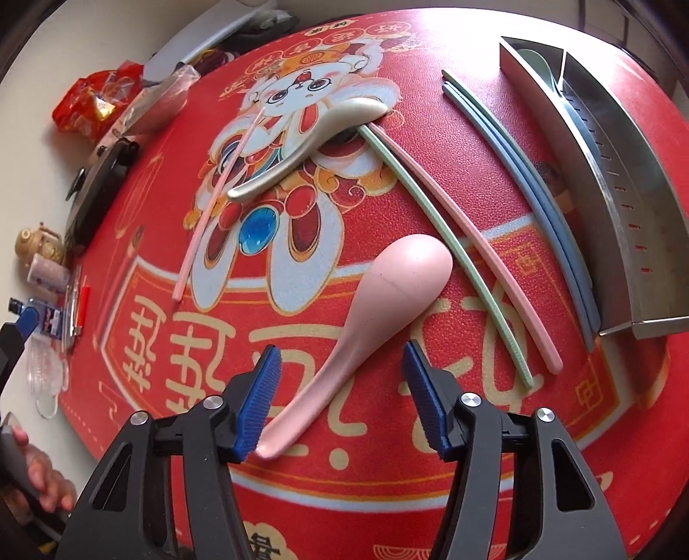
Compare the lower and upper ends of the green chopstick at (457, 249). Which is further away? Upper.
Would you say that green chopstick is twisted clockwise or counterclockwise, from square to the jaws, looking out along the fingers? Counterclockwise.
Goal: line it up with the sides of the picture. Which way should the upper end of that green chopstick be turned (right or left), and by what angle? Turn it 33 deg right.
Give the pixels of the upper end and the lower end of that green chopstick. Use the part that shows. (359, 125) and (531, 388)
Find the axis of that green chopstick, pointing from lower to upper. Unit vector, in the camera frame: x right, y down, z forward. x=-0.38, y=-0.83, z=0.41
